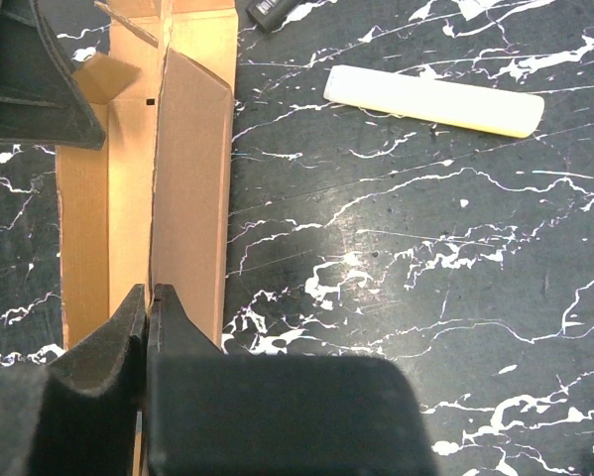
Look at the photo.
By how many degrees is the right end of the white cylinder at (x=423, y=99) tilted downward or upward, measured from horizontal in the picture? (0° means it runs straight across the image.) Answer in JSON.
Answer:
{"direction": "down", "degrees": 11}
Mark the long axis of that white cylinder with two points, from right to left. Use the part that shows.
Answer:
(x=539, y=121) and (x=327, y=80)
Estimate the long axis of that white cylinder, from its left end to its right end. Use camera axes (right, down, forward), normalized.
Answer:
[0.94, 0.32, -0.09]
